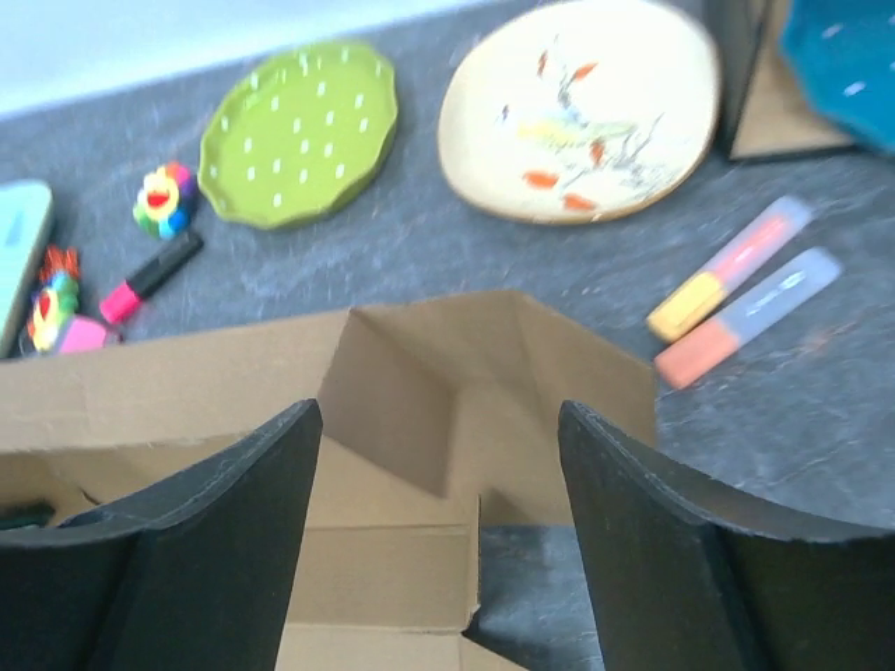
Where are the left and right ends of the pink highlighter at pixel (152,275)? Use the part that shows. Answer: (104,318) and (197,235)
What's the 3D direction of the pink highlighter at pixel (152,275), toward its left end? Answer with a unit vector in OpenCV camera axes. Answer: [-0.74, 0.68, -0.05]
